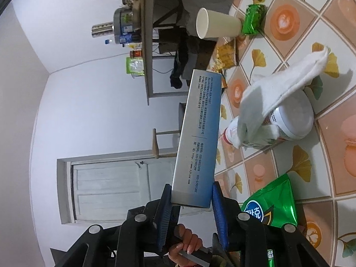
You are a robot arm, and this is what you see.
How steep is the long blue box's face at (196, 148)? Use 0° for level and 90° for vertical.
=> 83 degrees
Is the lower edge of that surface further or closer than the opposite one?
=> closer
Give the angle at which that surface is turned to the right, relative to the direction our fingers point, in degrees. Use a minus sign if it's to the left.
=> 3
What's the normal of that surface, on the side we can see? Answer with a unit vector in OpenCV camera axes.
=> x=-0.02, y=-0.40, z=-0.92
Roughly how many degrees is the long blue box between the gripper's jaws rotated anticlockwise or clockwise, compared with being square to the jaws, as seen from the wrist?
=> clockwise by 10 degrees
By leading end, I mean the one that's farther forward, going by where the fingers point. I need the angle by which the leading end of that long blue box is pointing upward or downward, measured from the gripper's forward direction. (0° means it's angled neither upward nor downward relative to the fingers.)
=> upward by 57 degrees
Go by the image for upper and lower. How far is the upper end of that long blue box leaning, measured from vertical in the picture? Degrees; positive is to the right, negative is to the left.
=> 8
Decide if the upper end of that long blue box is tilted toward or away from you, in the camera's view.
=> away from me
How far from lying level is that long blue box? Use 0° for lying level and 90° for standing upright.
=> 16 degrees
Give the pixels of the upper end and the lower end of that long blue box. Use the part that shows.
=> (207, 71) and (189, 206)
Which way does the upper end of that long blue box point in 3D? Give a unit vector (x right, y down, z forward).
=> x=0.17, y=-0.90, z=0.39
